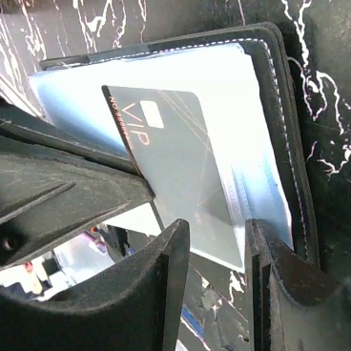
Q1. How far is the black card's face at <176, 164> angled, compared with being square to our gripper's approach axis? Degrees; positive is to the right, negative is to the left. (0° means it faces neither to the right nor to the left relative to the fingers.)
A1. -38

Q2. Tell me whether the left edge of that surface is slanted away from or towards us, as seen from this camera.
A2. away from us

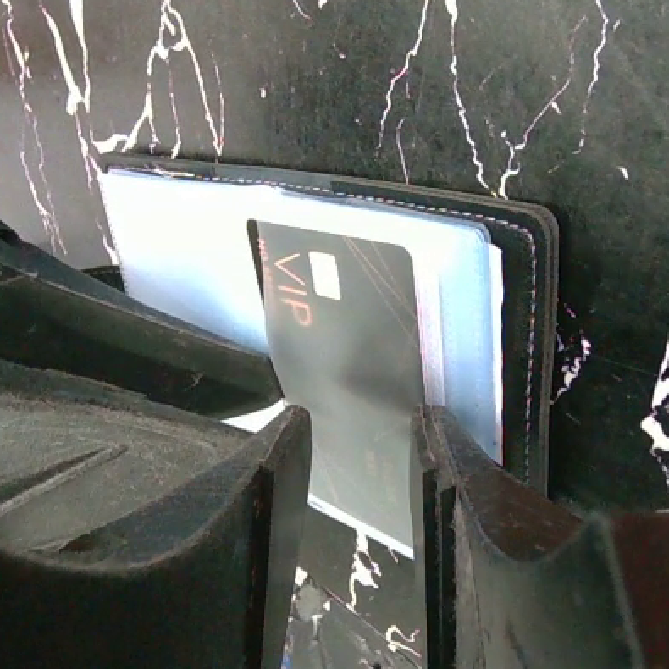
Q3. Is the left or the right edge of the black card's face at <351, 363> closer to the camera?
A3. the right edge

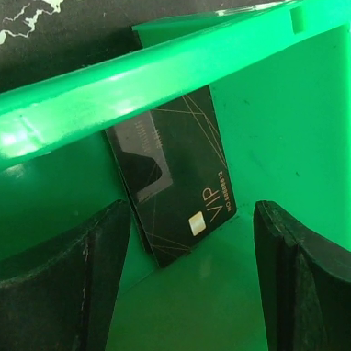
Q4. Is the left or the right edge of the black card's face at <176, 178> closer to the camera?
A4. the left edge

